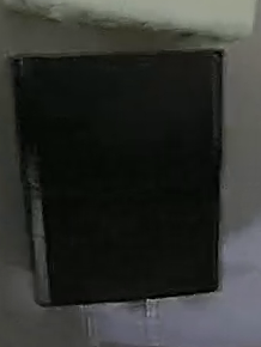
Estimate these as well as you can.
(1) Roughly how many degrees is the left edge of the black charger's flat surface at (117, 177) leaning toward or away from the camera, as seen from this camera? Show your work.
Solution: Normal (right, down, forward): [0.19, 0.15, -0.97]
Result: toward by 10°
